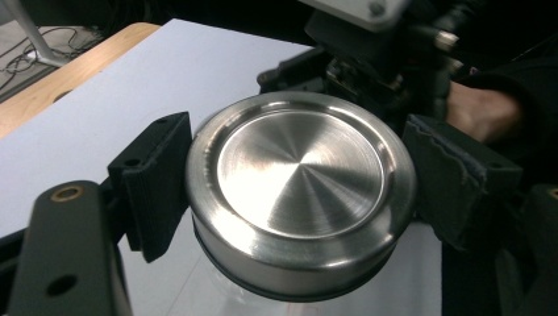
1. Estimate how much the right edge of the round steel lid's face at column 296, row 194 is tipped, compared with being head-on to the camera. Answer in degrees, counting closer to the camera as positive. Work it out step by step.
Normal (right, down, forward): [0.02, -0.63, -0.78]
Result: -5
